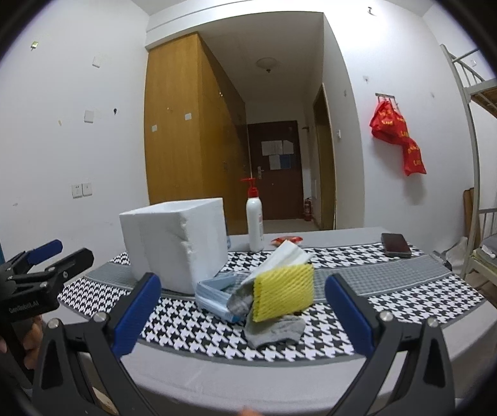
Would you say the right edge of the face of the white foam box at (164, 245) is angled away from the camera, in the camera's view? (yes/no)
No.
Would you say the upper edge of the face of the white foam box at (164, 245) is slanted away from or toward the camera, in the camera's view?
Toward the camera.
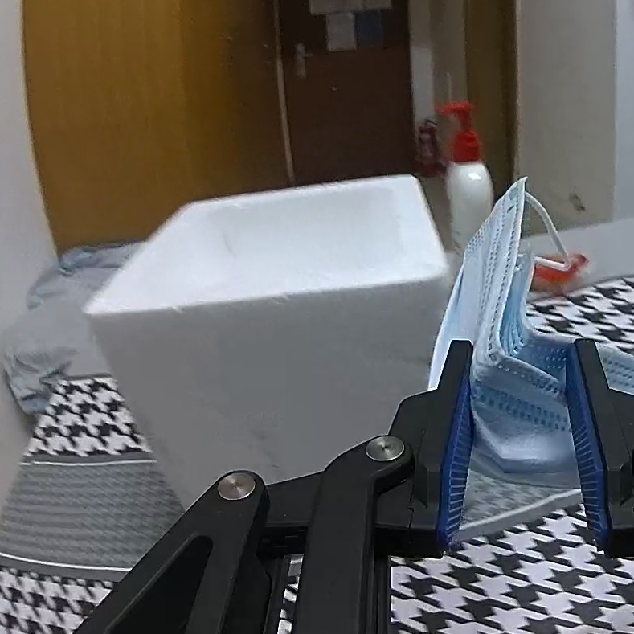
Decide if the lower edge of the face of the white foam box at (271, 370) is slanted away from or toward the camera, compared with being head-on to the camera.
Away from the camera.
